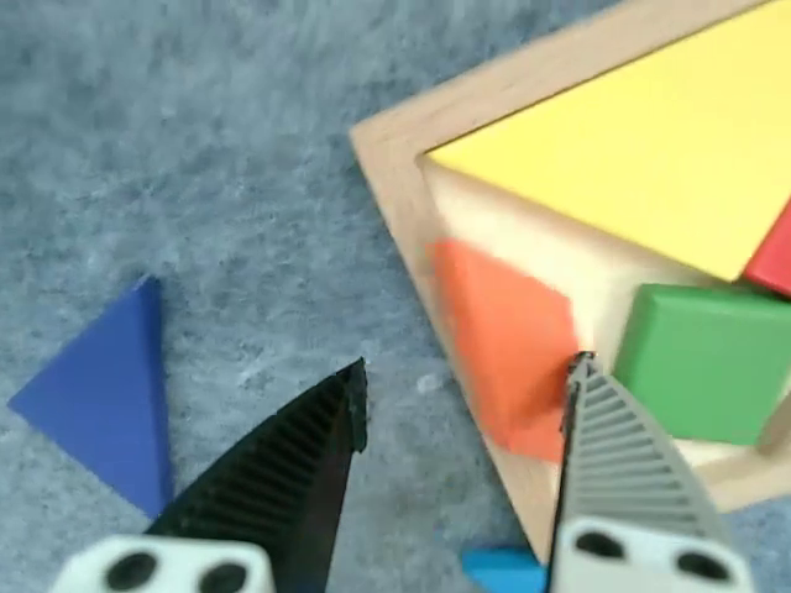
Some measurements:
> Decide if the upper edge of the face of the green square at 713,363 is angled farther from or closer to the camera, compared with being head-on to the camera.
Closer
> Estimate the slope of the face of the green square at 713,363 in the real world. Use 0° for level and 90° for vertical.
1 degree
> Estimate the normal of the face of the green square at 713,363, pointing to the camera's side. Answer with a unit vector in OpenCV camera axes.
x=-0.04, y=0.39, z=-0.92
